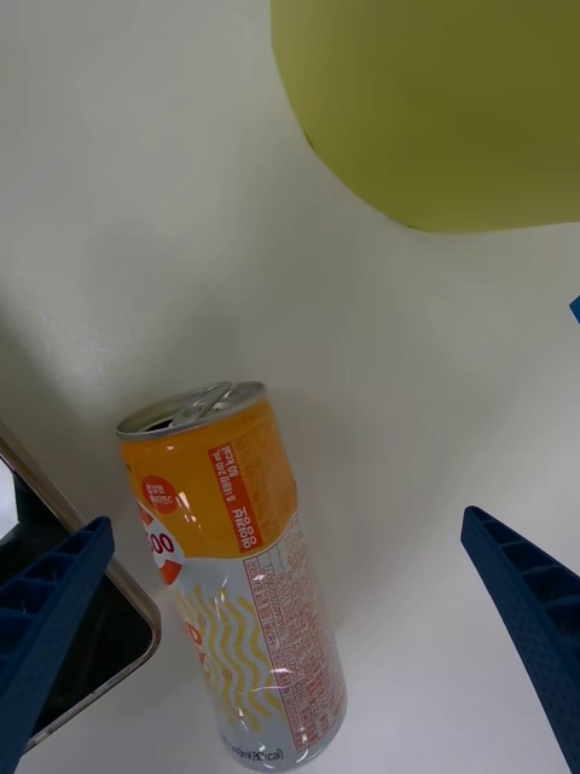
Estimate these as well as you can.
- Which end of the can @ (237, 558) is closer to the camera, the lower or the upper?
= the upper end
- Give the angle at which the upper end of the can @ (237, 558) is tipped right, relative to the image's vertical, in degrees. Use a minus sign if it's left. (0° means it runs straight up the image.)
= -17
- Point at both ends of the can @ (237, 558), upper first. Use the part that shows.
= (186, 392) and (300, 764)
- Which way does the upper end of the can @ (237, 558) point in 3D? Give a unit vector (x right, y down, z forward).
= x=-0.25, y=-0.95, z=-0.19
